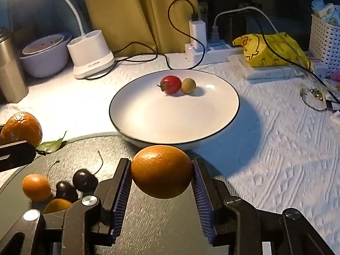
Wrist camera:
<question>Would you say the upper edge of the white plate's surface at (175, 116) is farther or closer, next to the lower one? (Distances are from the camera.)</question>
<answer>farther</answer>
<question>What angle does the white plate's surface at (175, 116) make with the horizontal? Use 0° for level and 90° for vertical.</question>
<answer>0°</answer>
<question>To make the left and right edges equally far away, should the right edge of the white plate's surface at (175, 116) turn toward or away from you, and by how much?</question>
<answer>turn it 6° away from me</answer>
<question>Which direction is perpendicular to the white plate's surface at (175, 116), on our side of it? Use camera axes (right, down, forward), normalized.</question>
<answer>(-0.09, -0.73, -0.68)</answer>
